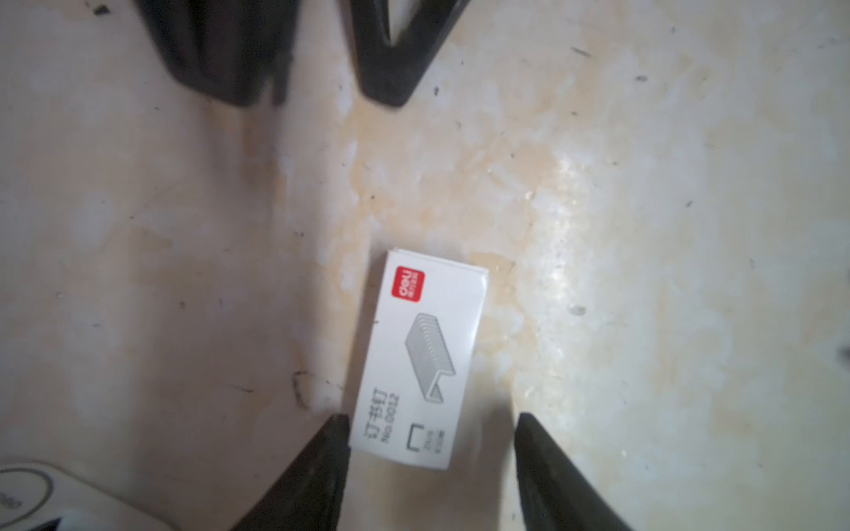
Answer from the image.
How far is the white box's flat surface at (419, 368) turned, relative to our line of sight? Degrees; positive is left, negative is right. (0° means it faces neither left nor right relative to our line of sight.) 3
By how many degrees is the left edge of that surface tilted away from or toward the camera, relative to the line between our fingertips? 1 degree away
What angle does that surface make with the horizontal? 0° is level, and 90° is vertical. 2 degrees
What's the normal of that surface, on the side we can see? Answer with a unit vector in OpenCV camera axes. [-0.03, 0.06, -1.00]
